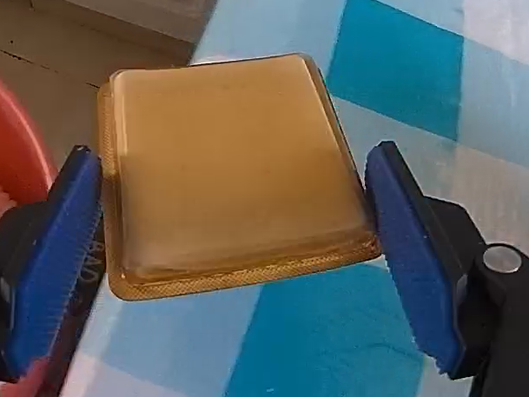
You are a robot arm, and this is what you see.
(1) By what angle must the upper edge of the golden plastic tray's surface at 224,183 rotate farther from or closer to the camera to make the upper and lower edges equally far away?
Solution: Turn it closer to the camera by 25 deg
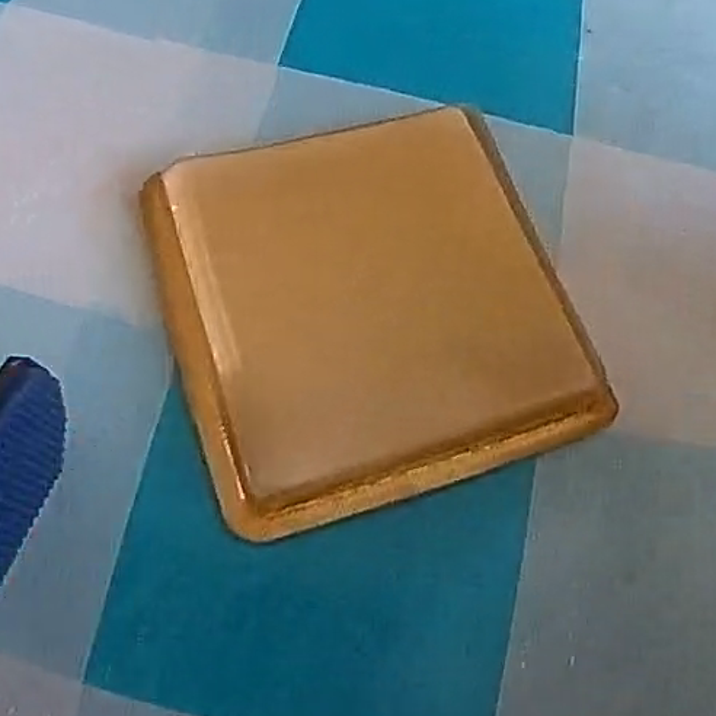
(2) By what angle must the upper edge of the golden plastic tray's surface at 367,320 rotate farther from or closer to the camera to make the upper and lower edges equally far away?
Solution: Turn it closer to the camera by 22 deg
